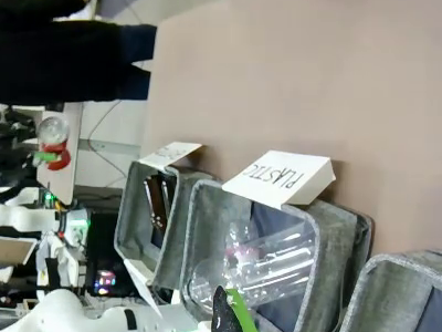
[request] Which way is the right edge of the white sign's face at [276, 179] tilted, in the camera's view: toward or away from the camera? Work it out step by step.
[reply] Normal (right, down, forward): [-0.42, -0.82, -0.38]
Result: Toward
